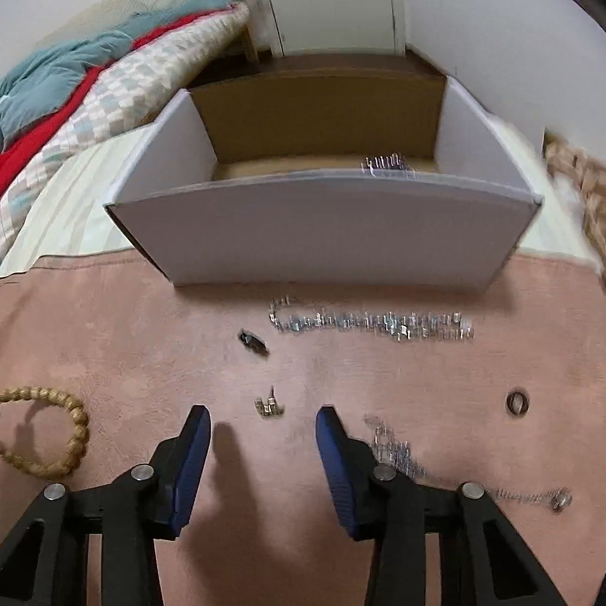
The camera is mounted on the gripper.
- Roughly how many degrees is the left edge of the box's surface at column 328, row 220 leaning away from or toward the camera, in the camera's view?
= 0 degrees
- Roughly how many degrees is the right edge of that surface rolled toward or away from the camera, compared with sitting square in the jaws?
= 6 degrees toward
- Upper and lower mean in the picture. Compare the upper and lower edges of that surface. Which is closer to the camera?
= upper
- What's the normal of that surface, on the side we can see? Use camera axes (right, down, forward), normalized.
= [-0.06, 0.89, -0.46]
